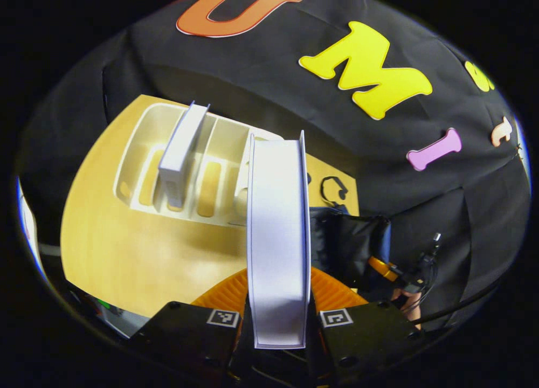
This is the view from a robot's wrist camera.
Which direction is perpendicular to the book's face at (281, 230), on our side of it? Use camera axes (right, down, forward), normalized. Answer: (-0.03, -0.27, -0.96)
